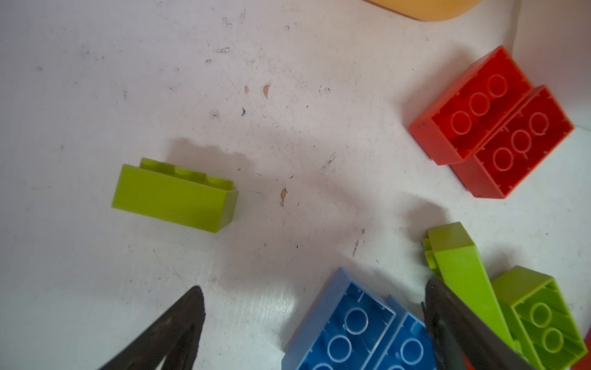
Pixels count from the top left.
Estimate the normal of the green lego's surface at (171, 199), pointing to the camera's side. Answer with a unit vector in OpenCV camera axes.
[0.08, 0.02, -1.00]
